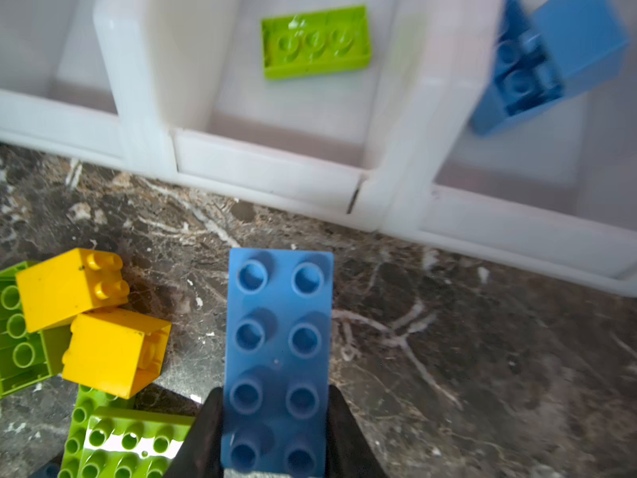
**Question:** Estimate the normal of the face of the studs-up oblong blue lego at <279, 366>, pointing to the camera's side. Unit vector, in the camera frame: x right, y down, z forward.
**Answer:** [0.10, -0.09, -0.99]

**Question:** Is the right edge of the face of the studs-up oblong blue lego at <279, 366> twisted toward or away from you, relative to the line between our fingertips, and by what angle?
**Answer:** toward by 5 deg

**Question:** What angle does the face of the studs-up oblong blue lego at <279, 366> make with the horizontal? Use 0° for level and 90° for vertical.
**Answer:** 1 deg

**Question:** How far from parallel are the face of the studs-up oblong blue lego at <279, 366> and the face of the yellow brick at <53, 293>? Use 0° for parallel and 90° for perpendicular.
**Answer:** 1 deg

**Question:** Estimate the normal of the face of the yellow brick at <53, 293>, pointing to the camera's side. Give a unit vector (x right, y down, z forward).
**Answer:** [0.09, -0.12, -0.99]

